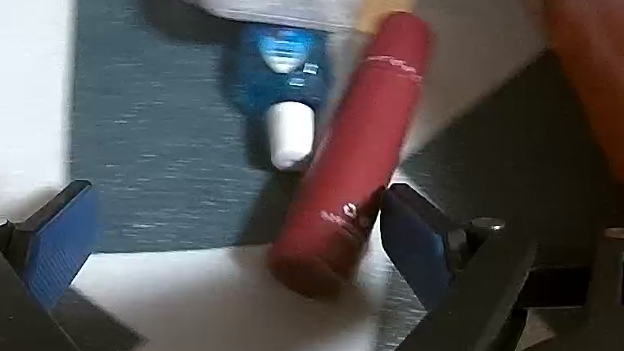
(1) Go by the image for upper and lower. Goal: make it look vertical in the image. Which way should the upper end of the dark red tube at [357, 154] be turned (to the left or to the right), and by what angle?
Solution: turn it 22° to the left
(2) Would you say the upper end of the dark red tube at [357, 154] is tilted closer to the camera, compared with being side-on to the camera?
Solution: nope
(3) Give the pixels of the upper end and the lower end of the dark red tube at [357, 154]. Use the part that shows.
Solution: [412, 13] and [297, 292]
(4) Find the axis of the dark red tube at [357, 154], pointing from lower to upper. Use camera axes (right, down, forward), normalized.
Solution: [0.36, -0.80, 0.47]
